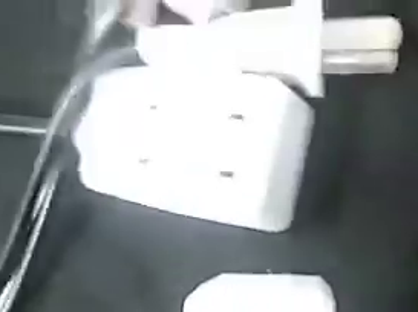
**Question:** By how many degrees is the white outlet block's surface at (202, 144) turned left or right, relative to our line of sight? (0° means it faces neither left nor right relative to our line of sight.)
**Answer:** Left by 28°.

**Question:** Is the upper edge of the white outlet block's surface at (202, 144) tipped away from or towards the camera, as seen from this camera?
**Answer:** Away.

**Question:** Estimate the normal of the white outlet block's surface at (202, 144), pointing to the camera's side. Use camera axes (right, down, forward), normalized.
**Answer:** (-0.45, -0.22, -0.87)

